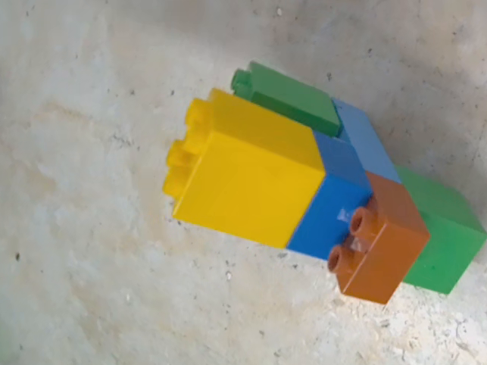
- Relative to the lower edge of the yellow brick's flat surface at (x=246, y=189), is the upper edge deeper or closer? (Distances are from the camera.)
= closer
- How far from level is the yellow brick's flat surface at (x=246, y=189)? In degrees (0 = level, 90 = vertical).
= 46°
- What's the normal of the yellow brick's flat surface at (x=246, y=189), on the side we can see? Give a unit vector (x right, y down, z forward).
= [-0.04, 0.54, -0.84]
